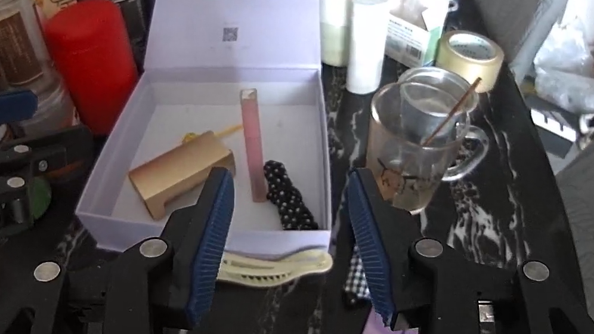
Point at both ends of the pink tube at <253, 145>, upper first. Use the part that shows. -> <247, 89> and <260, 202>
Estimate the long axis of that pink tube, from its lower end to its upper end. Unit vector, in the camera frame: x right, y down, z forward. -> (0.00, -0.65, -0.76)
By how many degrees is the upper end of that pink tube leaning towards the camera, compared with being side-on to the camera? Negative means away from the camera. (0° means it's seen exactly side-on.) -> 47
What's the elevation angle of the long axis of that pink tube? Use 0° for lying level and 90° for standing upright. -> 89 degrees
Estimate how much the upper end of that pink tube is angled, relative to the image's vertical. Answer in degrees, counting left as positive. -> 6
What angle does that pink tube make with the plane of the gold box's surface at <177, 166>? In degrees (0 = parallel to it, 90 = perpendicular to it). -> 88 degrees
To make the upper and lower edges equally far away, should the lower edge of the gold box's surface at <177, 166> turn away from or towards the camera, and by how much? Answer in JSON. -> {"turn": "away", "degrees": 40}
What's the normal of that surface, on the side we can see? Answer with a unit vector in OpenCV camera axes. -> (0.01, -0.63, -0.78)
